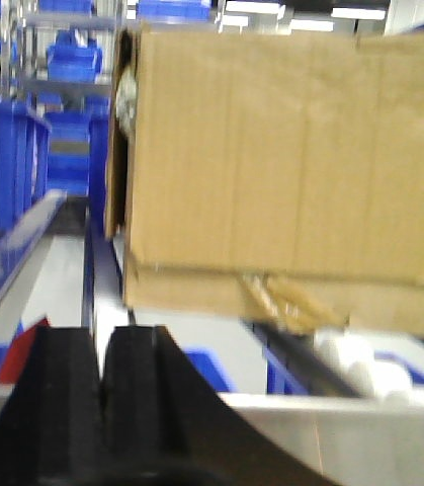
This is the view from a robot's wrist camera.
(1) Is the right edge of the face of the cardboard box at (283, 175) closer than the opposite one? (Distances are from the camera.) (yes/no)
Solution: No
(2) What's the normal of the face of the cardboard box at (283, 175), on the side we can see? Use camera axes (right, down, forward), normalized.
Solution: [0.14, 0.15, -0.98]
